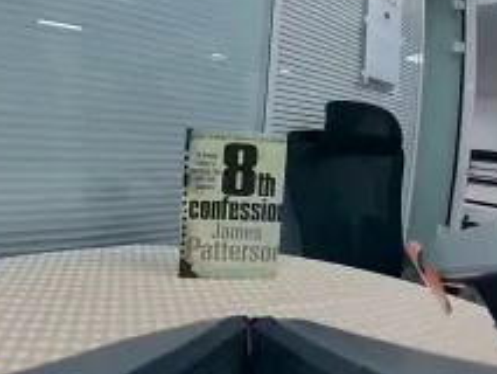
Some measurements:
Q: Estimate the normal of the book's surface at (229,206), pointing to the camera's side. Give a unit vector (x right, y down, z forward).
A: x=0.17, y=0.15, z=-0.97
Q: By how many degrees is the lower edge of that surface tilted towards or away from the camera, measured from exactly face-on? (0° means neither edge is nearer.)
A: 12 deg away.
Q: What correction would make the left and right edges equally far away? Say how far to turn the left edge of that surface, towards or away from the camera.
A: Turn it 7 deg away from the camera.
